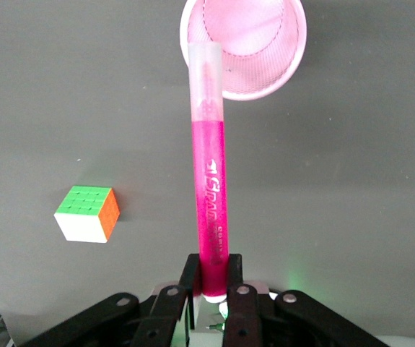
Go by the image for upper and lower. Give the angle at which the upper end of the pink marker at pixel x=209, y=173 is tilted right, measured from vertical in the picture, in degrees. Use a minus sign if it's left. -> -3
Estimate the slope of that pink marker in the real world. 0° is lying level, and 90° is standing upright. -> 29 deg
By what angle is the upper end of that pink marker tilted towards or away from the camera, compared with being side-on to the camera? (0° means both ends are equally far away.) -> towards by 12 deg
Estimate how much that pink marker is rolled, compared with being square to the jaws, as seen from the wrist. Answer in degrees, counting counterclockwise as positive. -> 1
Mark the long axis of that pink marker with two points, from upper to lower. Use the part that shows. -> x=202, y=43 and x=217, y=301
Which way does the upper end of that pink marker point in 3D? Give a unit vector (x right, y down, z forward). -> [-0.06, -0.98, -0.17]
